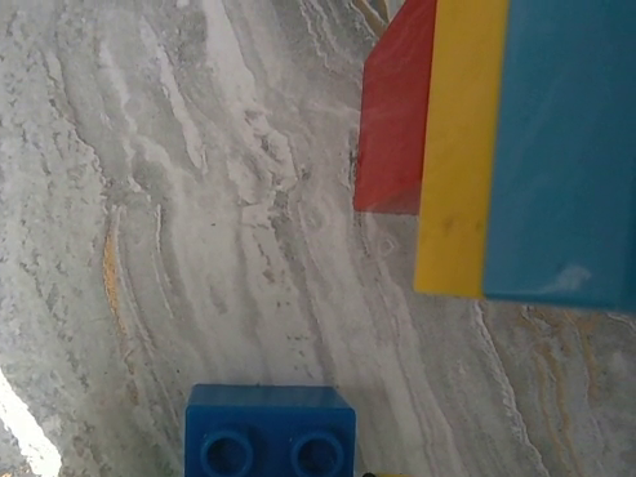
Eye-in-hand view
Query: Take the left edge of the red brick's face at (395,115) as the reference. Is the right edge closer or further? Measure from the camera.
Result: closer
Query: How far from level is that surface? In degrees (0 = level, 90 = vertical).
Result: 90°
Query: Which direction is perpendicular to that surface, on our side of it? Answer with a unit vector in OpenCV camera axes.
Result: x=-0.98, y=0.00, z=-0.18
